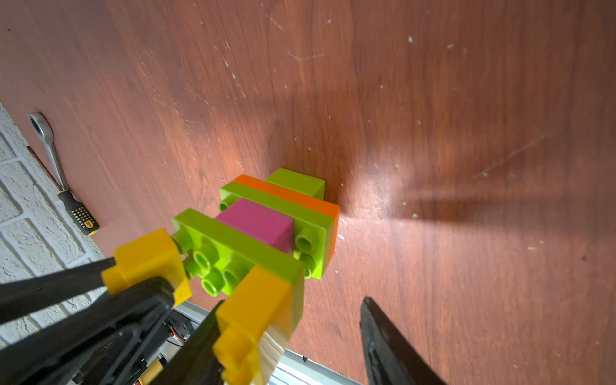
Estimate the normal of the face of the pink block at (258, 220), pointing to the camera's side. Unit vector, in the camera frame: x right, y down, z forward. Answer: x=0.05, y=-0.80, z=-0.59
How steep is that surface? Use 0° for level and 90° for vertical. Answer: 86 degrees
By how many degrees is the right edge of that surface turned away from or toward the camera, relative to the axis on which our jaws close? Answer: 1 degree away
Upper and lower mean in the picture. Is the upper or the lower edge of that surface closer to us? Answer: Lower
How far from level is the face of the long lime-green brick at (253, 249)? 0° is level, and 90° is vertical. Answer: 88 degrees
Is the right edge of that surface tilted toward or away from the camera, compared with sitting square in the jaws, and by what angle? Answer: 2 degrees away
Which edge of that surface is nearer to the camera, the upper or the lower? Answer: Lower
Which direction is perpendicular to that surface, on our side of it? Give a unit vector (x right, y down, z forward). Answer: x=0.06, y=-0.83, z=-0.56
